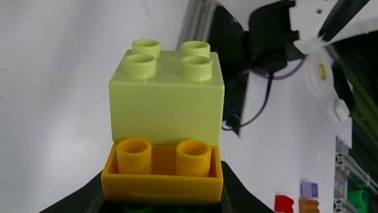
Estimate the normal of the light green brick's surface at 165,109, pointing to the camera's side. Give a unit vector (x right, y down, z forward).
[0.01, 0.41, -0.91]

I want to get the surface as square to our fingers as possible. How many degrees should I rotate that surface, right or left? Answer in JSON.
{"turn": "right", "degrees": 1}

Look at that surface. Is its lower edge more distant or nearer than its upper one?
more distant

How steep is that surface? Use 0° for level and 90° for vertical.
58°

